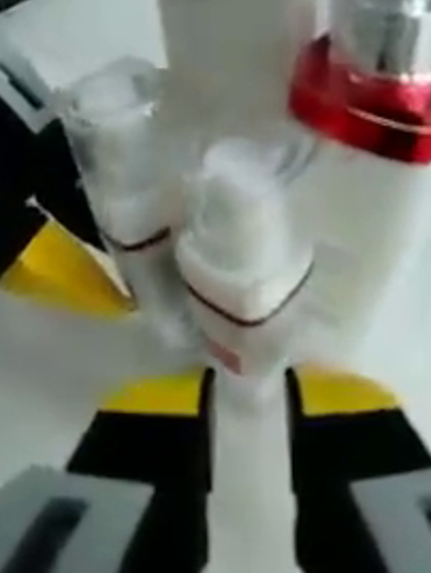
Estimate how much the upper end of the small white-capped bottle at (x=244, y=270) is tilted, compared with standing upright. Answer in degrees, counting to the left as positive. -2
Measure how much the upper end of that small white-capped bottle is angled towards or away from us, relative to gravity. 9 degrees away
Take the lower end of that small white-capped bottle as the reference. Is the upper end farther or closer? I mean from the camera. closer
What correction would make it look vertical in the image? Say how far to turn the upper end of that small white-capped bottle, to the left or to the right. turn it 4 degrees right
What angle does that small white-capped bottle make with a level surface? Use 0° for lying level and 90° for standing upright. 81 degrees
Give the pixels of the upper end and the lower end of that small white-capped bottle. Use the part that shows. (x=234, y=138) and (x=254, y=402)
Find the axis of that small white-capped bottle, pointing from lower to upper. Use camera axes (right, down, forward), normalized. [-0.09, -0.66, -0.75]
